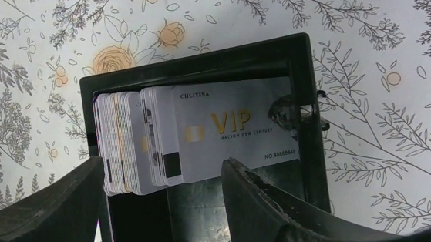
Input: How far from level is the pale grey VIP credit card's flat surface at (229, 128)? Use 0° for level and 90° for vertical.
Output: 45°
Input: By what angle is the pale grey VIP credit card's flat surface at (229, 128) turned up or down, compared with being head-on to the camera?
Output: 1° up
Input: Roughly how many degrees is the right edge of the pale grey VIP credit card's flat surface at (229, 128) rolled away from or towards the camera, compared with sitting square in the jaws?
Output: 23° away
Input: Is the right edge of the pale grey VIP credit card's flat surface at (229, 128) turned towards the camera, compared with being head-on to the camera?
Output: No
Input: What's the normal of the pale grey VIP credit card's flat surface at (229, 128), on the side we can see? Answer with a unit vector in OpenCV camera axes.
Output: [0.52, -0.04, -0.85]
